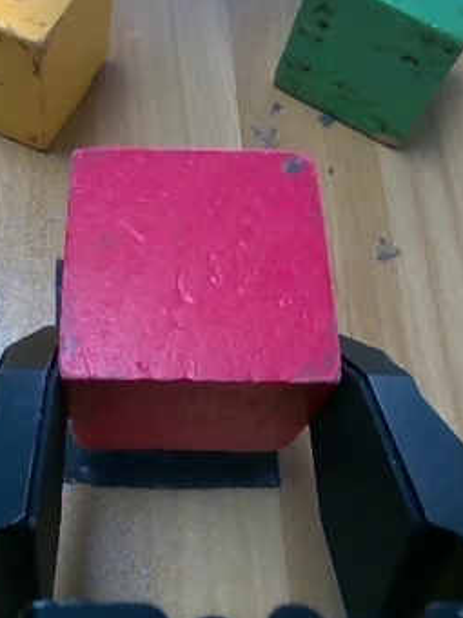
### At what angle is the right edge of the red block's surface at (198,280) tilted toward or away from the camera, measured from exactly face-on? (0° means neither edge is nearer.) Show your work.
Normal (right, down, forward): (0.15, -0.43, -0.89)
Result: 7° away

